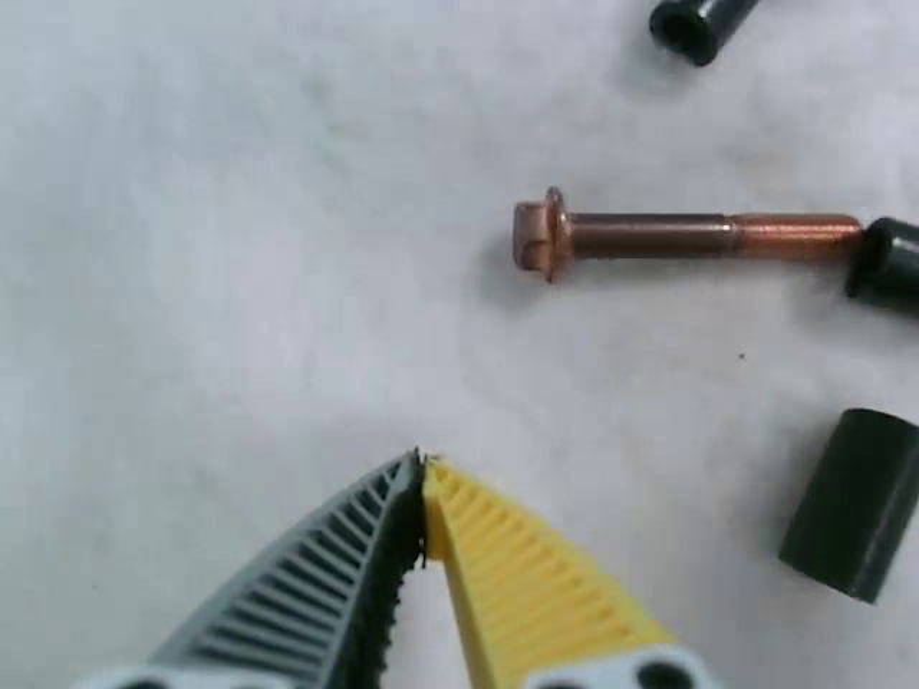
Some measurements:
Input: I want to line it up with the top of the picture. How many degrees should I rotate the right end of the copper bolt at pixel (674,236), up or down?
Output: 0 deg.
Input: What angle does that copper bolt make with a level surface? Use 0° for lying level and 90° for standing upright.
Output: 4 deg.
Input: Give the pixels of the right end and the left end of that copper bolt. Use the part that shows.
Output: (862,235) and (513,238)
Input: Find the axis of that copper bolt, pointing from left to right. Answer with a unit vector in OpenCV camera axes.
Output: [1.00, -0.01, -0.01]
